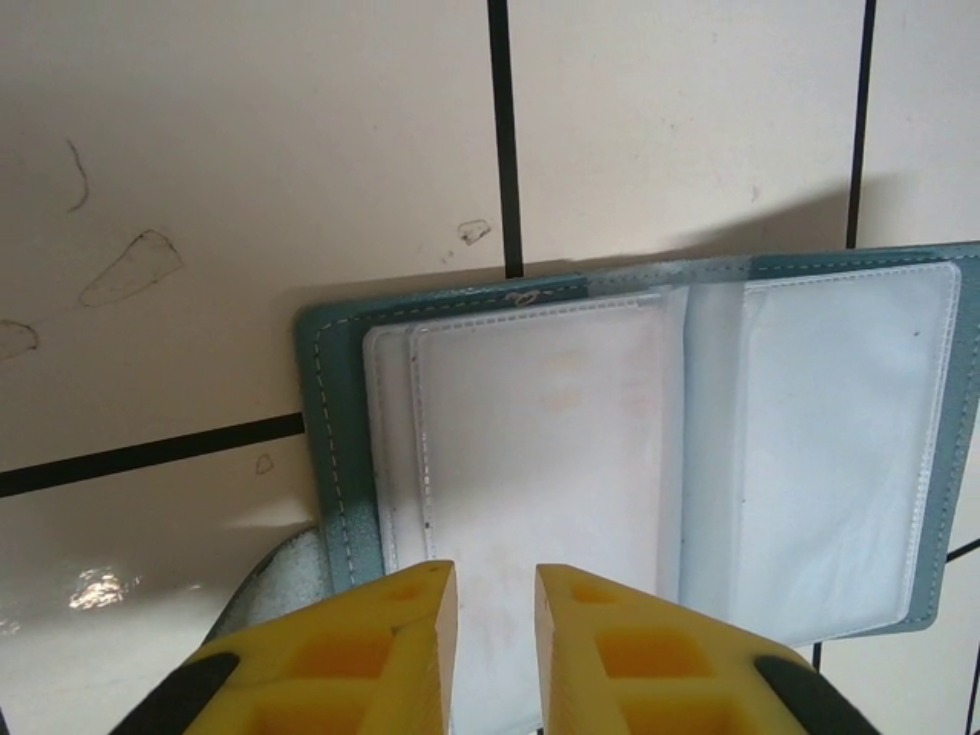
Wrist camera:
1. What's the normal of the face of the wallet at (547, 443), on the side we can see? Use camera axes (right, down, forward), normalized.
x=0.37, y=0.22, z=-0.91
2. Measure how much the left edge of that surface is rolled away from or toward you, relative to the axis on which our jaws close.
Toward by 22°.
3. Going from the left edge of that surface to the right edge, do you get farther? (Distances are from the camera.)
Yes.
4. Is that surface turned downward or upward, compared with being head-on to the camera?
Down.
